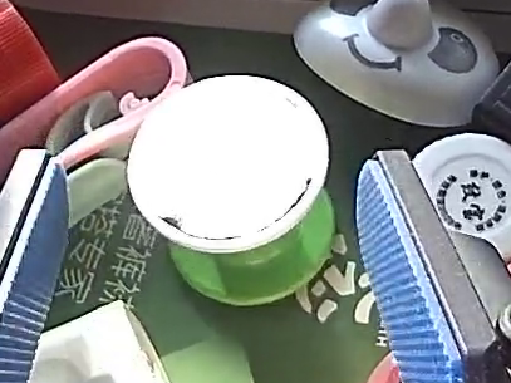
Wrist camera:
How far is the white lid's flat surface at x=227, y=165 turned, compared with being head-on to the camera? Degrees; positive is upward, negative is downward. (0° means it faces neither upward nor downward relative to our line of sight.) 26
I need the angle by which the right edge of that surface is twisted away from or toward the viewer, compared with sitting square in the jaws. Toward the viewer by 12 deg
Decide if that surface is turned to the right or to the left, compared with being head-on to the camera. To the left
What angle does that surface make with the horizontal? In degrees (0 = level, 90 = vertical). 5 deg
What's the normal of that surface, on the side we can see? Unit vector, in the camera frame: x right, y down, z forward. (-0.16, -0.40, -0.90)
